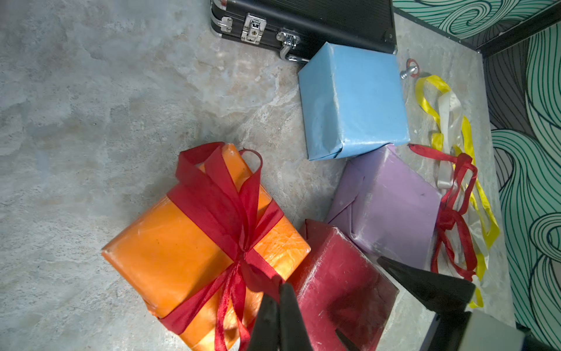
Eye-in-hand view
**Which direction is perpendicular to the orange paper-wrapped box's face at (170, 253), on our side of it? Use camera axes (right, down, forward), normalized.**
x=0.27, y=-0.11, z=-0.96

